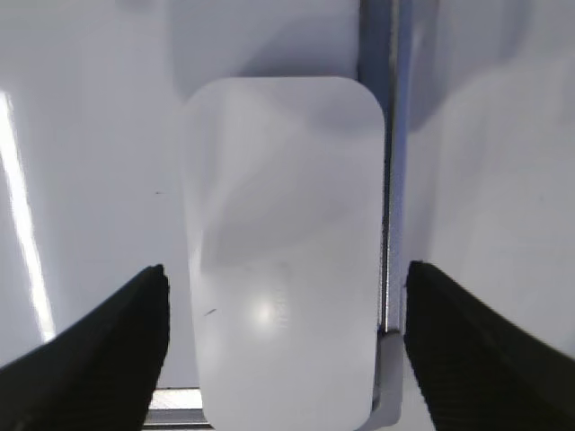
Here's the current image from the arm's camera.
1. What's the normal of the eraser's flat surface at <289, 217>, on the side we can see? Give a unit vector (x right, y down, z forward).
x=0.05, y=0.22, z=-0.97
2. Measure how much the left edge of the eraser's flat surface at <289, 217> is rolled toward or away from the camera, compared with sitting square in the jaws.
toward by 2°
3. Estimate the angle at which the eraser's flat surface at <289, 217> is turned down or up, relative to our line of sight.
down by 13°
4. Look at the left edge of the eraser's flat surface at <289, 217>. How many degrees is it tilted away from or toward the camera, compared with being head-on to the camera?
toward by 3°
